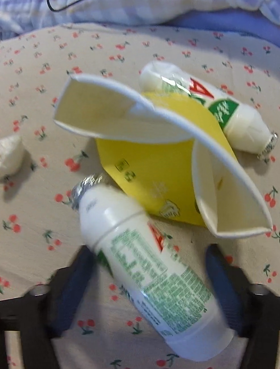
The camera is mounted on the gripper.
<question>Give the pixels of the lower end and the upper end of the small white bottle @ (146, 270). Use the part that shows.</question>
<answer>(217, 354) and (84, 179)</answer>
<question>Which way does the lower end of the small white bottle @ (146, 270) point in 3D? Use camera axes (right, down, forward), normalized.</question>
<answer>[0.58, 0.75, -0.33]</answer>
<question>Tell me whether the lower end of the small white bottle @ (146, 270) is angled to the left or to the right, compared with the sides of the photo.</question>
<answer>to the right</answer>
